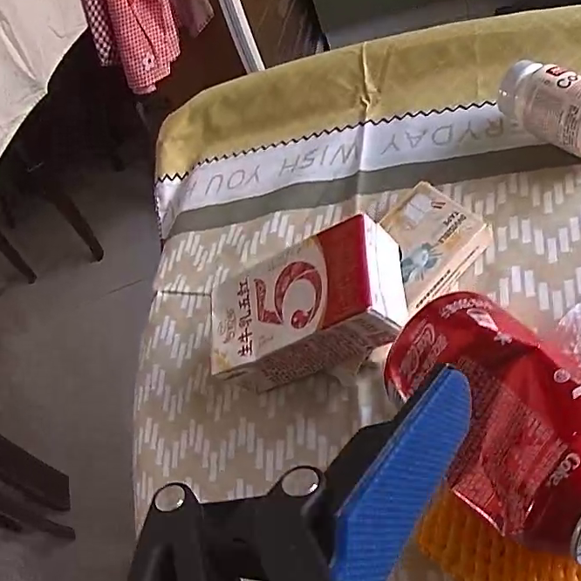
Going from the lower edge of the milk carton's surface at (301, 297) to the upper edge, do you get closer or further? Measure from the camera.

Further

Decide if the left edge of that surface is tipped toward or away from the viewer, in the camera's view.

Away from the viewer

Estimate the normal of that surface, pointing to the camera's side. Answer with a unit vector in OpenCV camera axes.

[-0.67, -0.36, -0.65]

